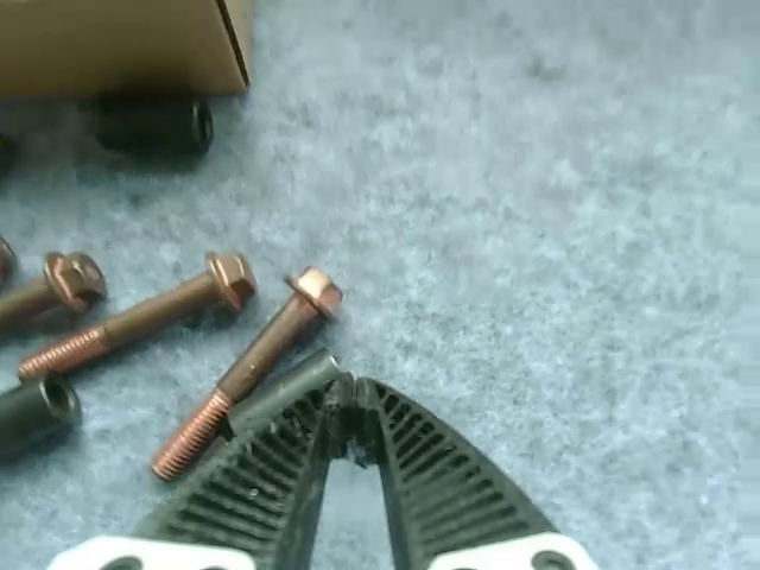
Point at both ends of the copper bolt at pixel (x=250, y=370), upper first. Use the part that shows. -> (x=330, y=278) and (x=157, y=475)
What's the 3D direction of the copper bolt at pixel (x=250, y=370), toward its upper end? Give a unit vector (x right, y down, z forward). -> (0.65, -0.76, 0.09)
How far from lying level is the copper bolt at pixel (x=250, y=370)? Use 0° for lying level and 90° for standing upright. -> 7°
